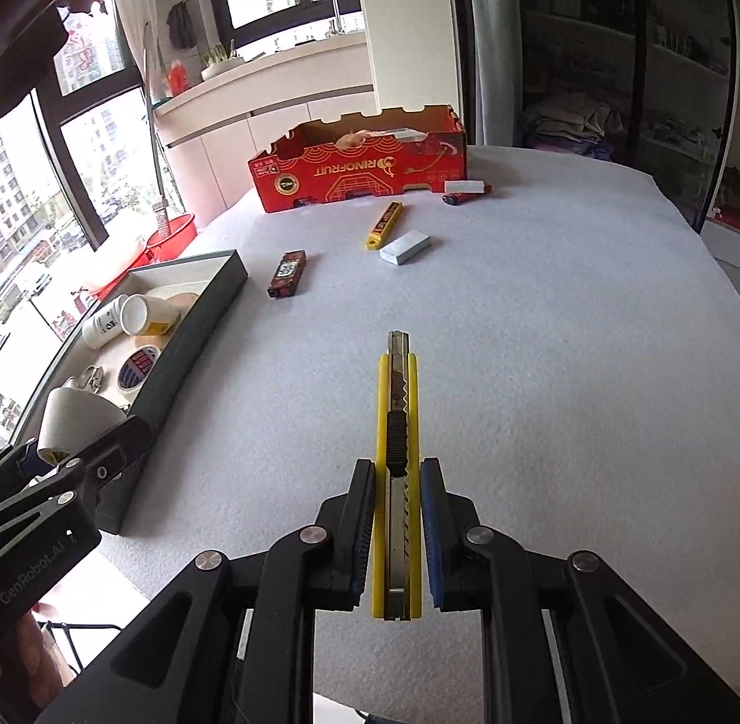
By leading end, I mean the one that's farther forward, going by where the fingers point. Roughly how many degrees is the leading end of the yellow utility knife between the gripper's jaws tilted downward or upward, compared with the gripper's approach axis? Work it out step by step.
Ends: upper (396, 331); lower (400, 620)
Axis, lower to upper (right, down, forward): [0.04, -0.75, 0.66]
Fingers: [0.08, -0.20, 0.98]
Result: 37° upward
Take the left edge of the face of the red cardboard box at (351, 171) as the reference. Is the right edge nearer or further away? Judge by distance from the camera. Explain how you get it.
Normal (right, down, forward): [-0.09, 0.79, -0.60]
Result: Nearer
